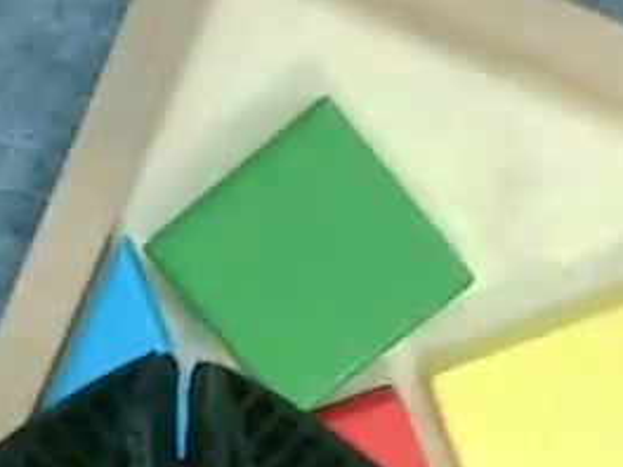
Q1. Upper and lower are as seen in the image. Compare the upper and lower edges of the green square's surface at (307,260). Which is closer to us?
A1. Upper.

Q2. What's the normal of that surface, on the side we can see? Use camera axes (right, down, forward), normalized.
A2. x=0.01, y=0.18, z=-0.98

